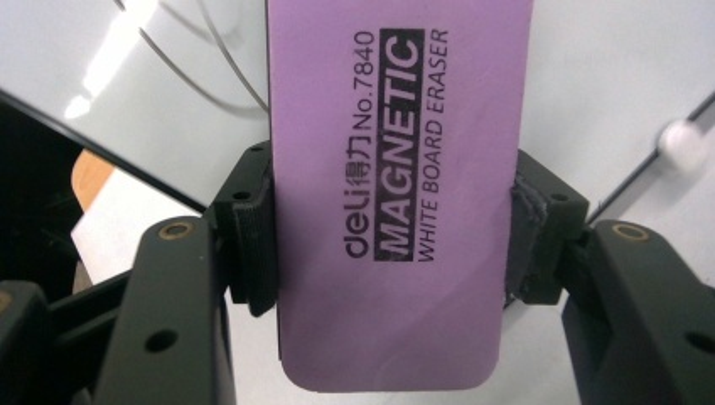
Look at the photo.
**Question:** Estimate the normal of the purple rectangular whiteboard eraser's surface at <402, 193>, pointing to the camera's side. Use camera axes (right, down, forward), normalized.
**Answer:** [0.01, 0.22, -0.98]

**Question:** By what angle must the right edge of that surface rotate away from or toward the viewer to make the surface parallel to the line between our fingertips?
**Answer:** 0°

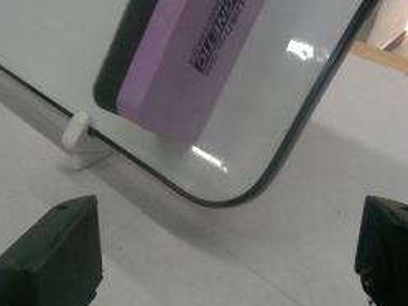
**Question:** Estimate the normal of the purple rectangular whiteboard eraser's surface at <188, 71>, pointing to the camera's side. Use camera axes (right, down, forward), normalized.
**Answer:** [0.76, 0.40, -0.52]

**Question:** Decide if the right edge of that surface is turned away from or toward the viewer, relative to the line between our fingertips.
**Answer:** Away

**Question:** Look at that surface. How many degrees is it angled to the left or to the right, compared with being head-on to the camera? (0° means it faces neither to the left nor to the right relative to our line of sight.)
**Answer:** Right by 50°

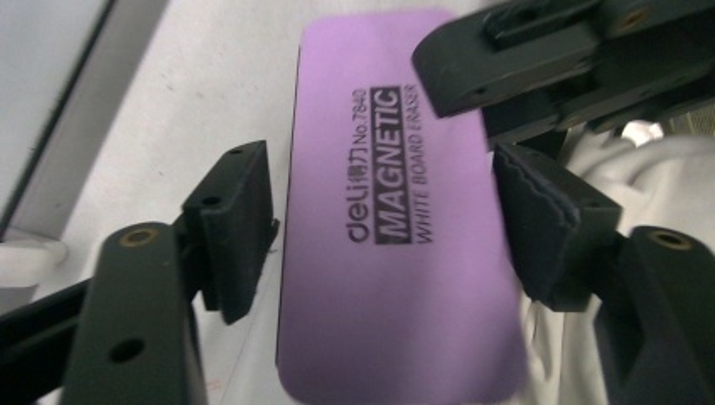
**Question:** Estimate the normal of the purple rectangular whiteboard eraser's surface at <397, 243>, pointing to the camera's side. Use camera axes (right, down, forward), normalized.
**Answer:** [-0.06, -0.26, -0.96]

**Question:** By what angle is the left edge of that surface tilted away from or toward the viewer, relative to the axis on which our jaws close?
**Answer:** Away by 3°

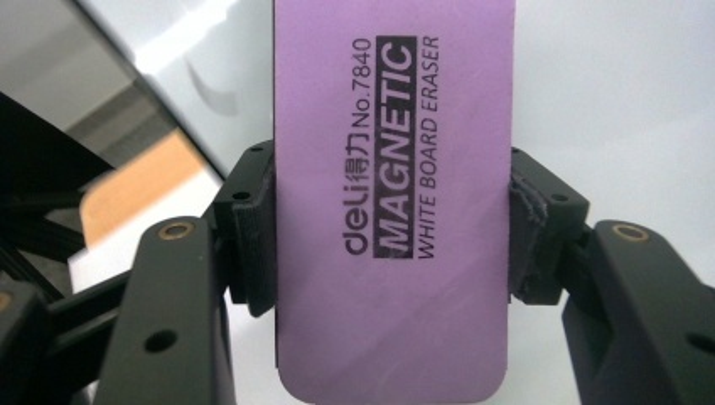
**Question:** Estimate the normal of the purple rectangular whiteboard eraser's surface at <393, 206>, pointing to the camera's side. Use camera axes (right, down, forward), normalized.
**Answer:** [0.00, 0.04, -1.00]

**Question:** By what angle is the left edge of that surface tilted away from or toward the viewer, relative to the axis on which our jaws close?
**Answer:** 0°

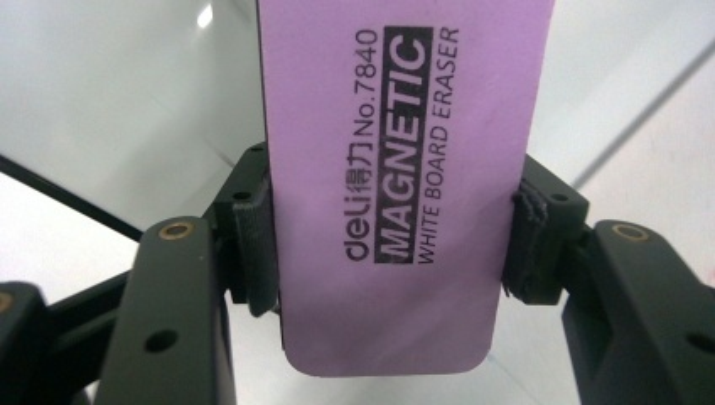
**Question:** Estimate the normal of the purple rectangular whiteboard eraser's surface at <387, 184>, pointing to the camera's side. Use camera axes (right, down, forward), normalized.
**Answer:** [0.01, 0.33, -0.94]

